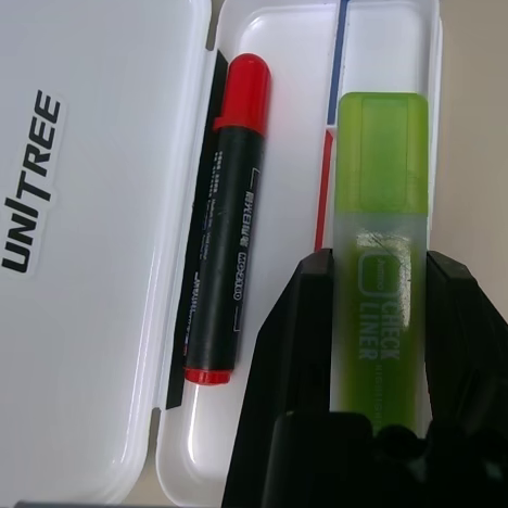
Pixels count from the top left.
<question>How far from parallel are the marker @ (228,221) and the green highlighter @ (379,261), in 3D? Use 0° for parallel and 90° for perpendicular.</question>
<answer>3°</answer>
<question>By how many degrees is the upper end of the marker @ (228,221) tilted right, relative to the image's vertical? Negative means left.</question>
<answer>8</answer>
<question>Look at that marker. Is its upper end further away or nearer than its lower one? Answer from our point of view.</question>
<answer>further away</answer>
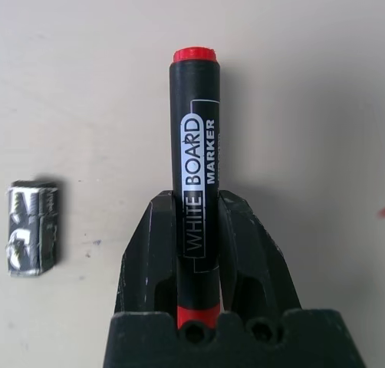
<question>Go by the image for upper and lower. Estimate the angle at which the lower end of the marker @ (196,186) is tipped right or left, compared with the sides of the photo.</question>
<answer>1° right</answer>
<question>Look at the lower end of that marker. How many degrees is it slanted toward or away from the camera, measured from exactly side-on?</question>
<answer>7° away from the camera</answer>
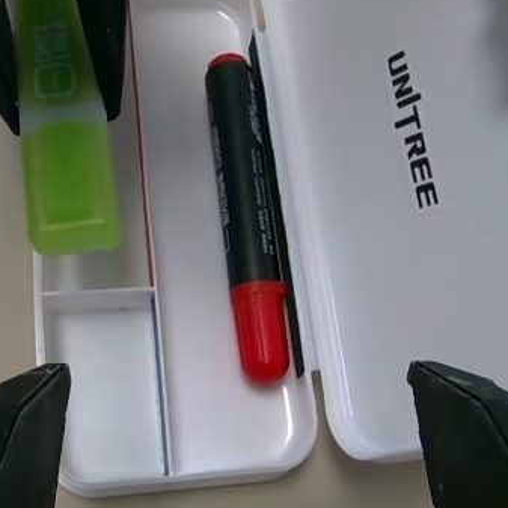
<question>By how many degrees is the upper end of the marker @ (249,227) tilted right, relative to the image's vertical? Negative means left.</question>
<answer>-8</answer>
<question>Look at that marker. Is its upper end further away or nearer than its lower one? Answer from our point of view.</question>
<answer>further away</answer>
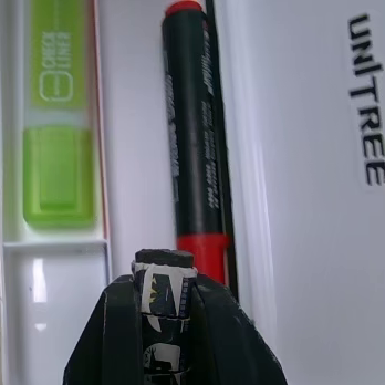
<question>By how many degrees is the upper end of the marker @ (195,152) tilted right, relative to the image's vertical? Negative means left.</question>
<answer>-4</answer>
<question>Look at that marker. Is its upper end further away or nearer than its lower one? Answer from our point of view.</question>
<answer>further away</answer>
